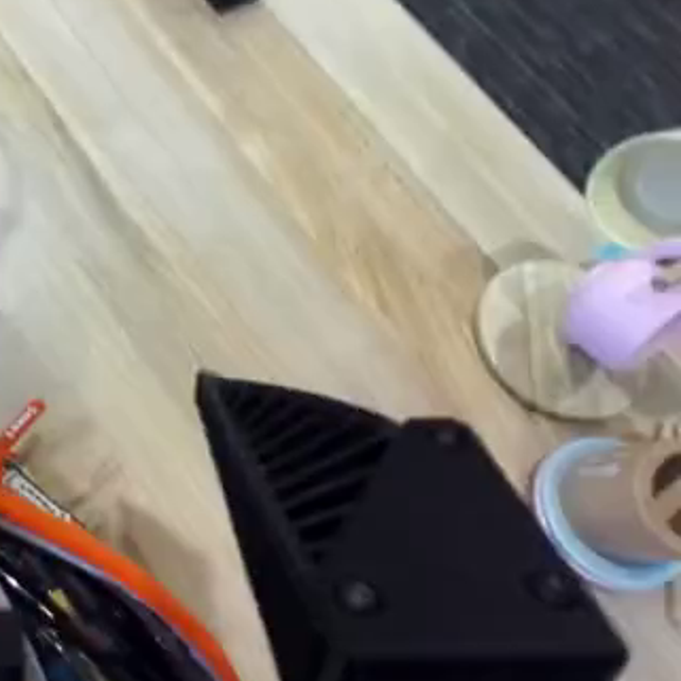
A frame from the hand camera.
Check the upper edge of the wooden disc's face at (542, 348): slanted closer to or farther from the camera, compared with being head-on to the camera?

Farther.

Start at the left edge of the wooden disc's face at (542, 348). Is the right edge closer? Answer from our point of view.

No.

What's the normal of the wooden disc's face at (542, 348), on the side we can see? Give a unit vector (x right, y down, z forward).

x=0.37, y=-0.33, z=-0.87

